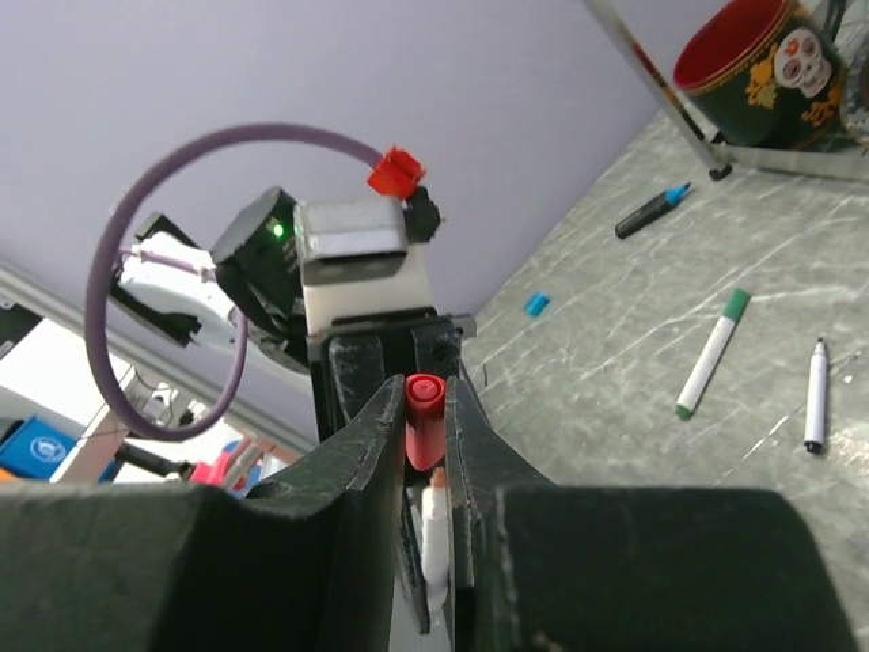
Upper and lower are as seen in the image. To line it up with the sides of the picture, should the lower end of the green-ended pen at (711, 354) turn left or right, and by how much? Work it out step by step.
Ends: lower (679, 417); upper (742, 290)
Result: Turn it 26 deg right
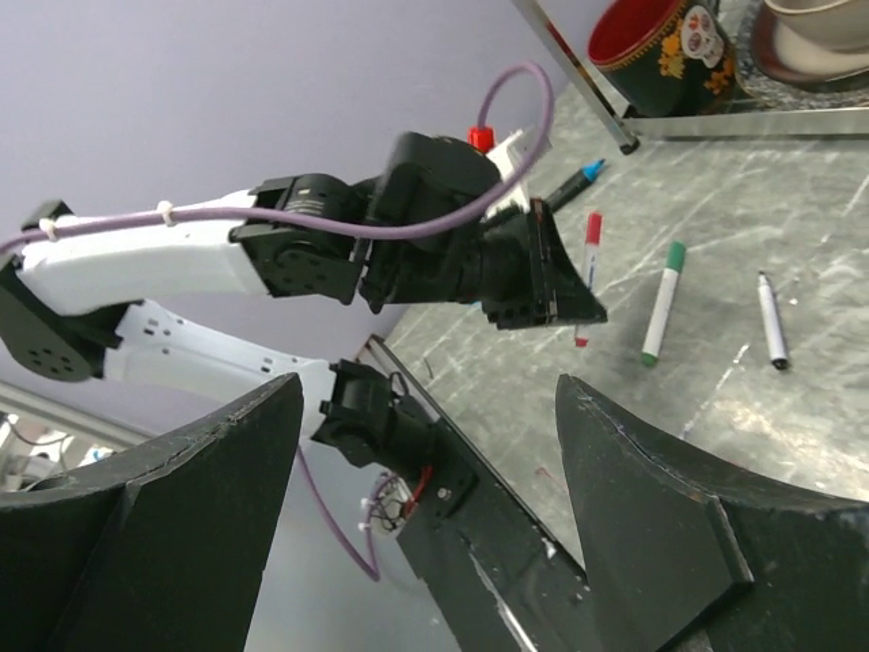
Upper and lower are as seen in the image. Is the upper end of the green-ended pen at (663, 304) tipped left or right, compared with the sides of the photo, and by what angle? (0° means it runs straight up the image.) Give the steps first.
Ends: upper (680, 242); lower (646, 365)
Result: 15 deg right
